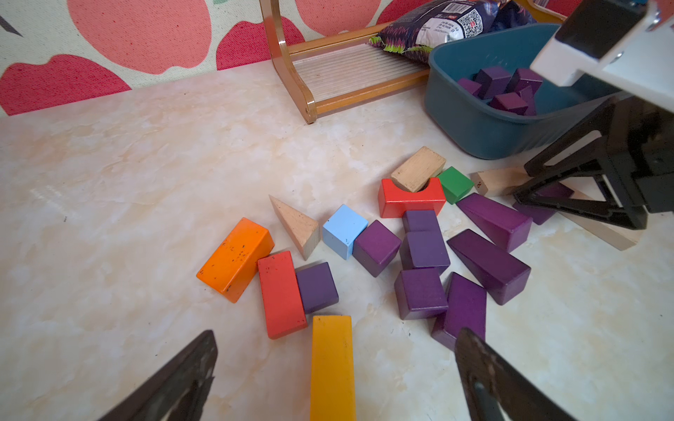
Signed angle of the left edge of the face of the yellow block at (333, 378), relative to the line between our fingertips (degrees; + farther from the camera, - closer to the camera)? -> 2
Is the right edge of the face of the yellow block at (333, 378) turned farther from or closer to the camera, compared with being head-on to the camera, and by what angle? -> 2° closer to the camera.
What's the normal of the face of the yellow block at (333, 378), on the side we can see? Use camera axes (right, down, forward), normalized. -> x=-0.02, y=-0.61, z=-0.79
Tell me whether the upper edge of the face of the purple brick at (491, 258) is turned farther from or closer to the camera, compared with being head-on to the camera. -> Farther from the camera.
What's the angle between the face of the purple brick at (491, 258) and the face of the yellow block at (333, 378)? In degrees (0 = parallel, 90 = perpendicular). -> 23°.
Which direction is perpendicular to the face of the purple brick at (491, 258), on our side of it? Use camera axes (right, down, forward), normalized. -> x=-0.36, y=-0.69, z=-0.63
